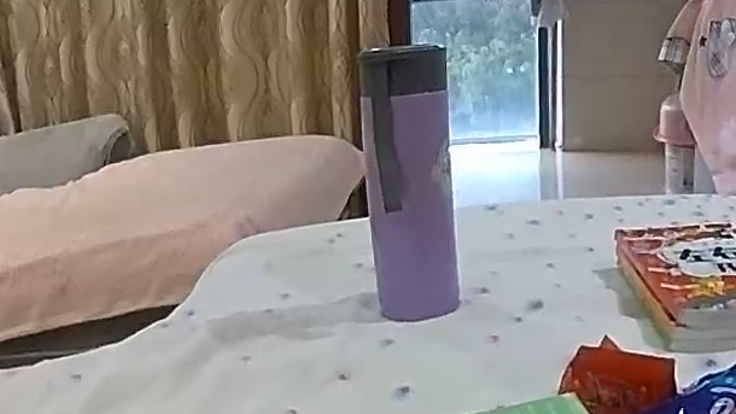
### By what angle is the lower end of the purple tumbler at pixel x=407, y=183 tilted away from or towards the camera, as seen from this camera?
Away from the camera by 15°

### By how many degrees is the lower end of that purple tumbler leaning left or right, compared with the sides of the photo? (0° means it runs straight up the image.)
Right by 5°

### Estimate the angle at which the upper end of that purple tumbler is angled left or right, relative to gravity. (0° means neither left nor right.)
Left by 1°

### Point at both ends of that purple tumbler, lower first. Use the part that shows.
x=422, y=320 and x=398, y=45

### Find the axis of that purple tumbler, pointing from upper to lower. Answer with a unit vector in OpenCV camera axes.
[0.12, 0.96, 0.27]

